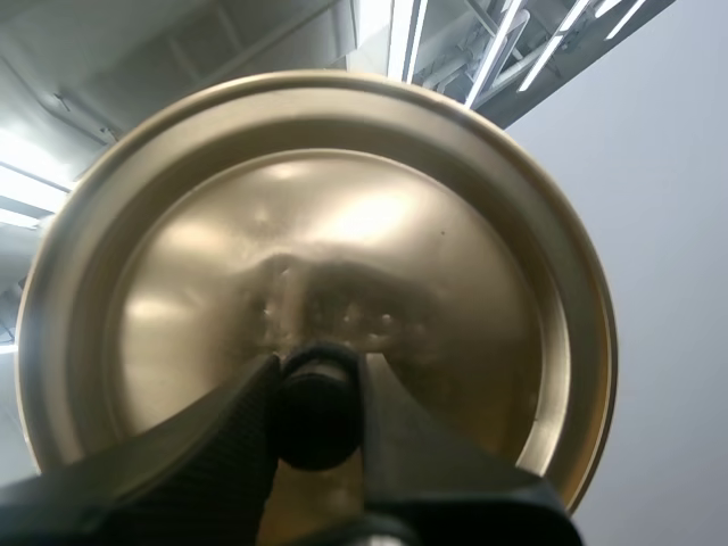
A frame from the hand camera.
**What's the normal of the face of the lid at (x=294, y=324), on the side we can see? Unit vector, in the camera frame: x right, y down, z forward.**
[0.01, 0.02, -1.00]

